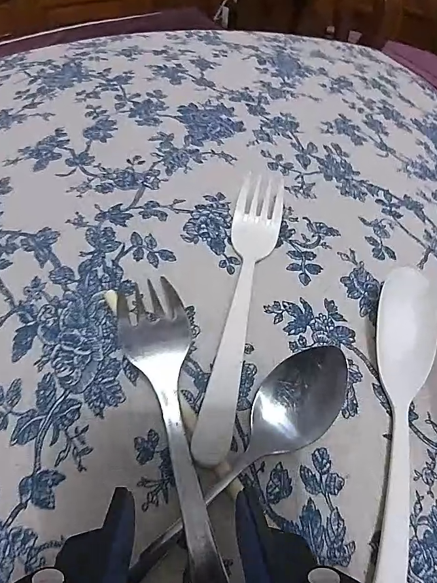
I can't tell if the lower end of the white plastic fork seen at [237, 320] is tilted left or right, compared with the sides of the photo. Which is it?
left
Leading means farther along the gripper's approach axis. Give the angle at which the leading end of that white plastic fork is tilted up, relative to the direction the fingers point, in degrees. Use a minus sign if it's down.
47
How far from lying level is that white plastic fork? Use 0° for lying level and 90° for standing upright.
2°
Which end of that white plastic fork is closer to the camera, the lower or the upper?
lower
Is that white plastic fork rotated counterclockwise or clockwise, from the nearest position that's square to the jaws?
clockwise
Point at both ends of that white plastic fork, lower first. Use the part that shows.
[206, 467] and [264, 173]
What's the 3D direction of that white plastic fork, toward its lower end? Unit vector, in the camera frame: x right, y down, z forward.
[-0.18, 0.73, -0.67]
